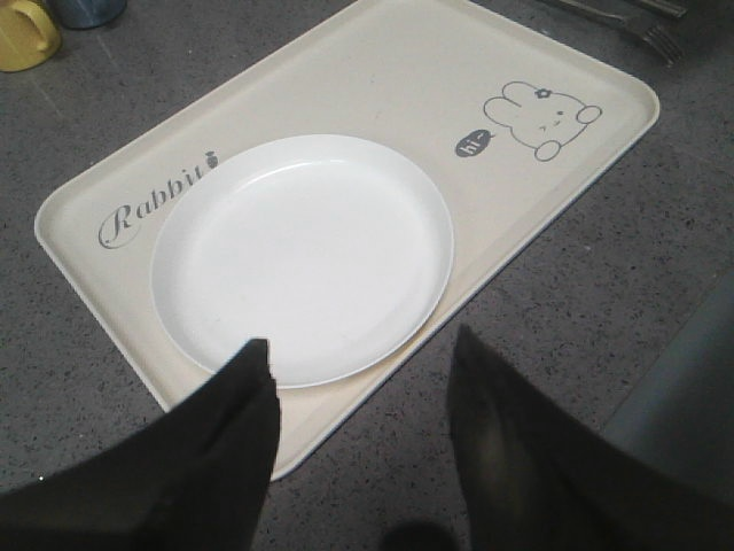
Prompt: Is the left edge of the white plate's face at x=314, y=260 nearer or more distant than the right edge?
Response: more distant

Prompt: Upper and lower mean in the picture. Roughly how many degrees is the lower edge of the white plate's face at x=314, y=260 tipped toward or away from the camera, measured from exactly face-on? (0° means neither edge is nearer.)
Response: 33° toward

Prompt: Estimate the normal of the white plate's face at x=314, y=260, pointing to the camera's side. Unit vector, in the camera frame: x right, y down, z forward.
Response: [-0.11, -0.52, -0.85]

